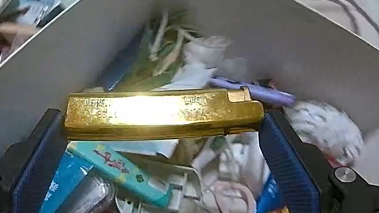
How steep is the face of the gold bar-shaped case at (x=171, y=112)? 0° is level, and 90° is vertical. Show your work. Normal (right, down, forward): (0.07, -0.44, -0.89)
Up: (0.18, -0.40, -0.90)
Result: 7 degrees
